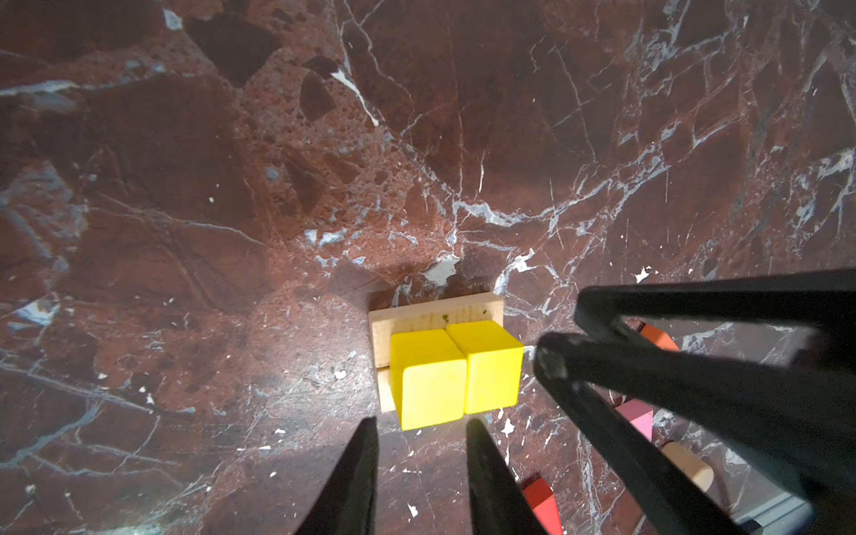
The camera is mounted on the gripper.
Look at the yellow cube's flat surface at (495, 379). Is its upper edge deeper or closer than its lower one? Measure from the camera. Closer.
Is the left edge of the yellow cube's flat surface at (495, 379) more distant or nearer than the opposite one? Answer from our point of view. Nearer.
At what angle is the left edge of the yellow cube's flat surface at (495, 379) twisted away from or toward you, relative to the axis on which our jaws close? 16° toward me.
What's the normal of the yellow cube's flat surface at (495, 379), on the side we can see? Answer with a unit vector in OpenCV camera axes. [0.30, 0.24, -0.92]
